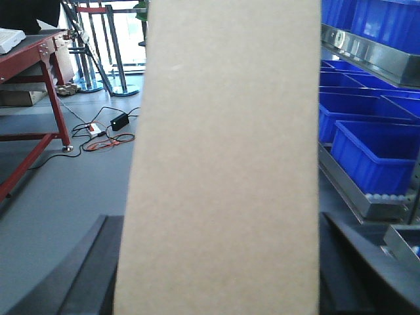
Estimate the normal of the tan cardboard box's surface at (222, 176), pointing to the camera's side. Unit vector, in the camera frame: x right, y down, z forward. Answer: [-0.02, -0.17, -0.99]
